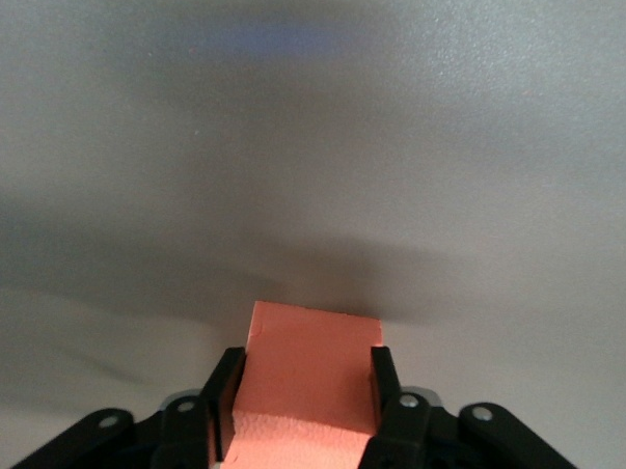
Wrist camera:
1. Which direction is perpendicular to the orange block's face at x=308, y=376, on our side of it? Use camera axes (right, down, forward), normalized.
(0.12, -0.88, -0.47)
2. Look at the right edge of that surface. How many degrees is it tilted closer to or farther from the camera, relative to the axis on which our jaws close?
9 deg farther from the camera
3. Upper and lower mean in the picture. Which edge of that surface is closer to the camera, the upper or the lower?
The lower edge
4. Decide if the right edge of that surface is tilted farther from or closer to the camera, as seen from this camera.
Farther from the camera
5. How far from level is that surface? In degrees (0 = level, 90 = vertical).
88 deg
